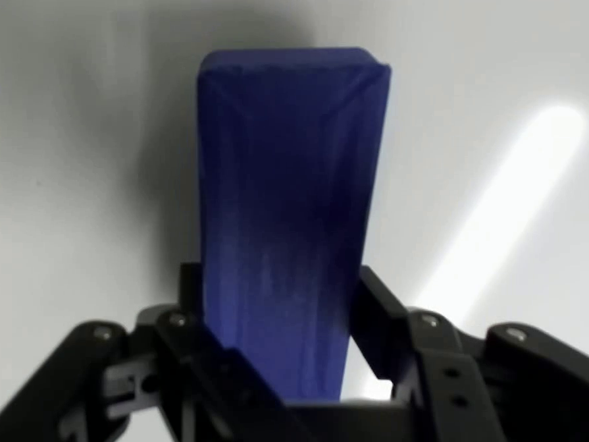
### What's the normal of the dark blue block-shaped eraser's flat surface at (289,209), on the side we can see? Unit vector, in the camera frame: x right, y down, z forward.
(0.16, 0.36, -0.92)

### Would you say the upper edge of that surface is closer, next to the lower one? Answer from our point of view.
Yes

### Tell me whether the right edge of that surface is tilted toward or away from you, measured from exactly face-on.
Away

